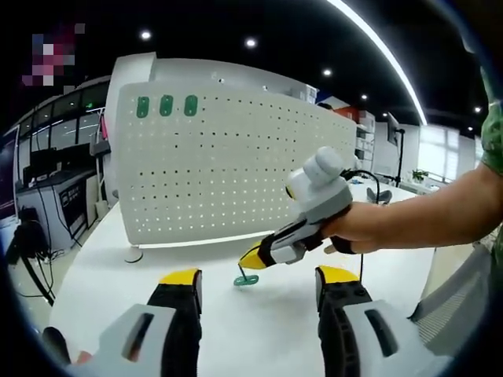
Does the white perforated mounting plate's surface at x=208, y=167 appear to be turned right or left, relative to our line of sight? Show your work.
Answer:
Normal (right, down, forward): (0.39, 0.26, -0.89)
Result: Right.
